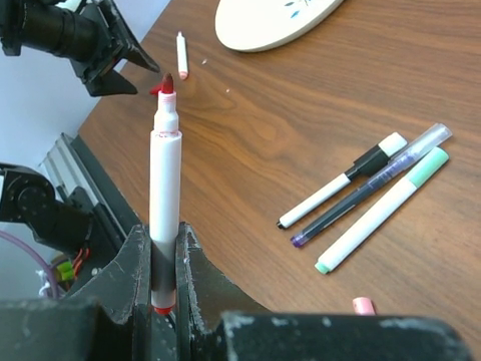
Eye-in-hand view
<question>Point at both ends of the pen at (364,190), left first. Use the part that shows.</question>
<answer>(293,245) and (447,128)</answer>
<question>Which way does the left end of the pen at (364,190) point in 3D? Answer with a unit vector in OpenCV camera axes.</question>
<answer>(-0.73, 0.65, 0.22)</answer>
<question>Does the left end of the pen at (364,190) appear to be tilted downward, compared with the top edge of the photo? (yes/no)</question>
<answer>Yes.</answer>
